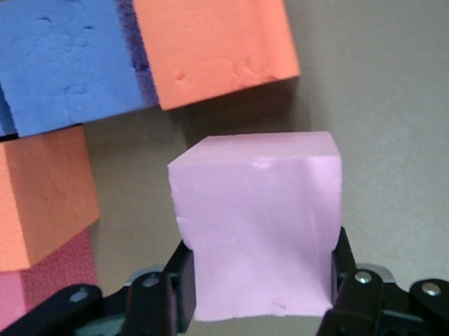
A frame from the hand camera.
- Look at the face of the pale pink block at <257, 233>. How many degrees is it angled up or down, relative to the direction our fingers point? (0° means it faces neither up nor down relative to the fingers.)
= 3° down
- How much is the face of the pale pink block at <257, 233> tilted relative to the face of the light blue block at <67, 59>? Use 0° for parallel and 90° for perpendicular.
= 5°
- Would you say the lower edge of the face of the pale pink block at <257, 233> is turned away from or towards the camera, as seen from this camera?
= away
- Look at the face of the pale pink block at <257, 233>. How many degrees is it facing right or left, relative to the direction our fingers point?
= 1° right
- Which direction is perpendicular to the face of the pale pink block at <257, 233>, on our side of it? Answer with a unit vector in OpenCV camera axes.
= [-0.15, 0.32, -0.93]
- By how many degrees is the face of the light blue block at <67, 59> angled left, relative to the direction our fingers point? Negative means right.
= 3
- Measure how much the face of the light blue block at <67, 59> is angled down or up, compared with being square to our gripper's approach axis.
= 0°
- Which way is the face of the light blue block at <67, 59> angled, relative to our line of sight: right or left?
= left
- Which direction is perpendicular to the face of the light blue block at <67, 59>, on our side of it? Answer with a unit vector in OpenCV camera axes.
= [-0.21, 0.27, -0.94]
